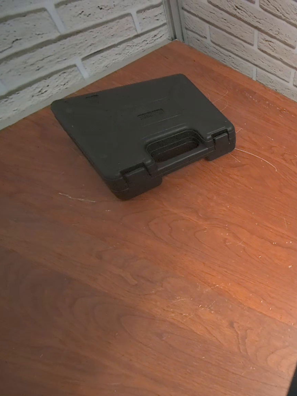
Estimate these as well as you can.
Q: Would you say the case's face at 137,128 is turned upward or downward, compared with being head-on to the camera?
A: upward
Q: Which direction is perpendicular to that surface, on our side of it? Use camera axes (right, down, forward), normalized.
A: [-0.25, -0.55, -0.80]
